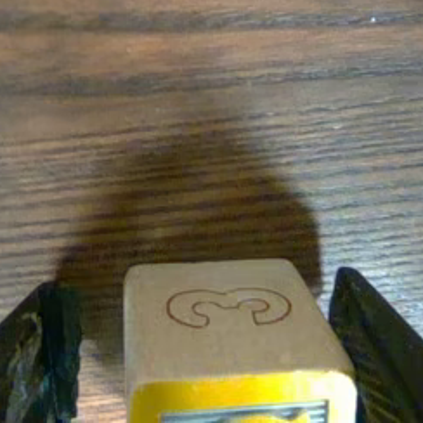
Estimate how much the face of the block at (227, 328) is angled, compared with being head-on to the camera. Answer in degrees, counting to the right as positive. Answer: 3
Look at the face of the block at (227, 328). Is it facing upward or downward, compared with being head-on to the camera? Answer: Up
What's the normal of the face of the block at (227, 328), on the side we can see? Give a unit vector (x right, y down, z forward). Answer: x=0.01, y=-0.89, z=-0.45
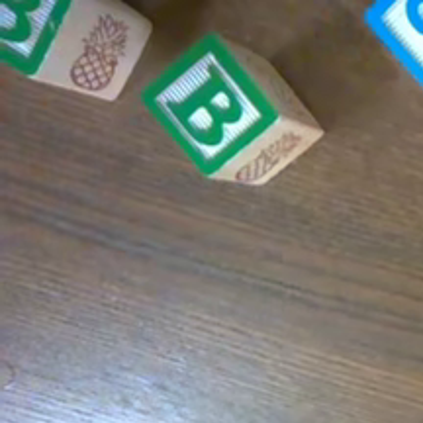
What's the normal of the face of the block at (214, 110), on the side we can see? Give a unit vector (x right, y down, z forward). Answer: x=-0.53, y=-0.02, z=-0.85
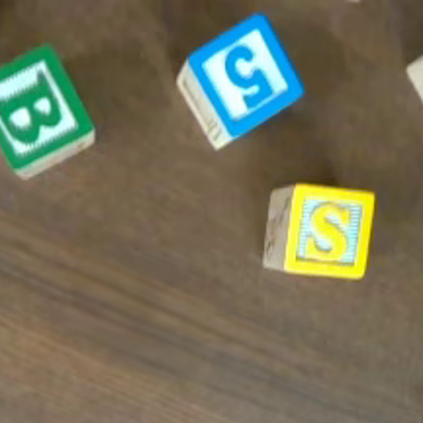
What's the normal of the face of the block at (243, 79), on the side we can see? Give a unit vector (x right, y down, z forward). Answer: x=0.16, y=-0.01, z=-0.99
